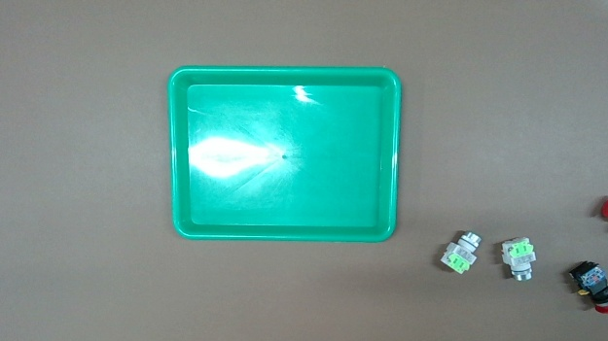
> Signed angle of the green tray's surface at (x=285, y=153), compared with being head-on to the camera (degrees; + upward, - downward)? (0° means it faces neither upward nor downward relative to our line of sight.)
4
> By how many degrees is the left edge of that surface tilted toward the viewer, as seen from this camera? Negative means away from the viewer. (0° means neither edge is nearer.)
-5
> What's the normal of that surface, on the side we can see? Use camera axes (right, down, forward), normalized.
x=-0.04, y=-0.03, z=-1.00
